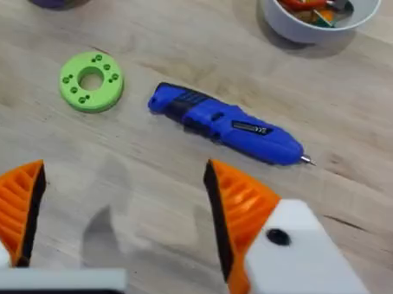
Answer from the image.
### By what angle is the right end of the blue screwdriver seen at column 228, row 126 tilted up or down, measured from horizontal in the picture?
down by 25°

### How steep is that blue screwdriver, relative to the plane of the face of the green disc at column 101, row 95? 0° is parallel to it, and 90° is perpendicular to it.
2°

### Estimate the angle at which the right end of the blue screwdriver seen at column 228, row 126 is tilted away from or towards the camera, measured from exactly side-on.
away by 6°

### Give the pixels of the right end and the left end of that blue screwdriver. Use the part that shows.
column 314, row 165 and column 153, row 91

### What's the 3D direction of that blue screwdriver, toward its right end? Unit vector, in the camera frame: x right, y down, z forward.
[0.89, 0.45, 0.04]

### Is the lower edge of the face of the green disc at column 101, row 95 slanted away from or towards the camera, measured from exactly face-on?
towards

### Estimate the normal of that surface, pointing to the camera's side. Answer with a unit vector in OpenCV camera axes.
[0.21, -0.26, -0.94]

